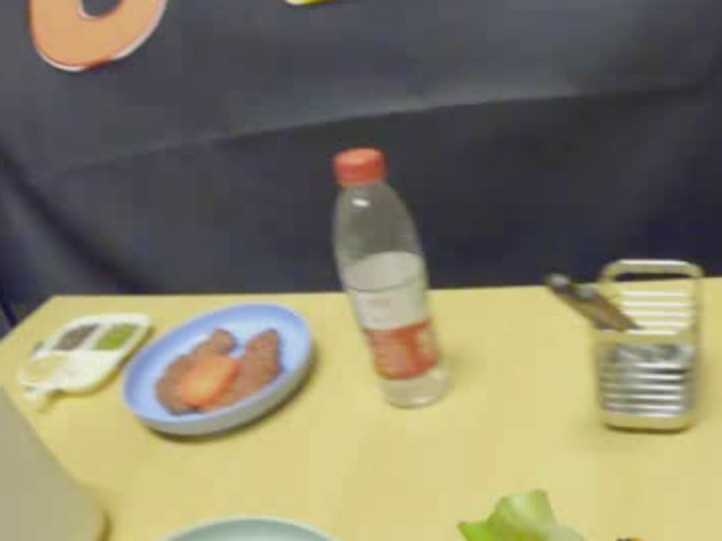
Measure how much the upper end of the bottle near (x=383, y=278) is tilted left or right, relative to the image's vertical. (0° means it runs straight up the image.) Left by 14 degrees
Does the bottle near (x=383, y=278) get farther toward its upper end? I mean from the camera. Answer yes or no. No
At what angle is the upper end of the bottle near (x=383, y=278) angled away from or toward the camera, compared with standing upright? Away by 6 degrees
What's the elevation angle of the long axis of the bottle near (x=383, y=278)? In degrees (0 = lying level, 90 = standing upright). 83 degrees
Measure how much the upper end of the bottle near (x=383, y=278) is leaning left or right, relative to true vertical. Right by 2 degrees
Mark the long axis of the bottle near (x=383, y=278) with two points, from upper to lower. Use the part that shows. (x=356, y=148) and (x=419, y=406)
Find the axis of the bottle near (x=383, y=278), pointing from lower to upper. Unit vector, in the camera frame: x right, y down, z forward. x=-0.21, y=-0.92, z=-0.32
